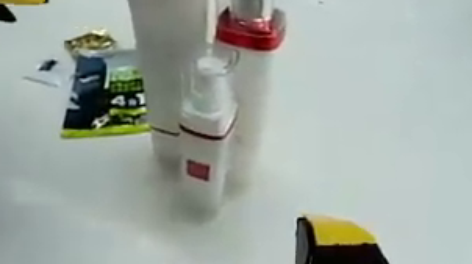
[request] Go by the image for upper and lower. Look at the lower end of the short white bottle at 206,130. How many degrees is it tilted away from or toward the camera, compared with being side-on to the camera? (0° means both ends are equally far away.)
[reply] 40 degrees away
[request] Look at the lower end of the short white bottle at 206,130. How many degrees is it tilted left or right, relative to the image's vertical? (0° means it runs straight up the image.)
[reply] 4 degrees left
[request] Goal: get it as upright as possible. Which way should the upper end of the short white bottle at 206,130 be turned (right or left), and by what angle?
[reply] Turn it 1 degree left
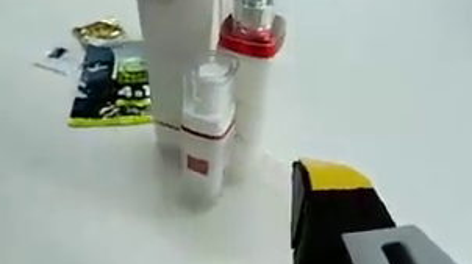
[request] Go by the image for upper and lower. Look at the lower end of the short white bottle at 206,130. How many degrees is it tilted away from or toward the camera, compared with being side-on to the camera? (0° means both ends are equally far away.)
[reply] 44 degrees away
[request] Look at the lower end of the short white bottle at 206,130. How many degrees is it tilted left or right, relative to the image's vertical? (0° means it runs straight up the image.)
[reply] 4 degrees left
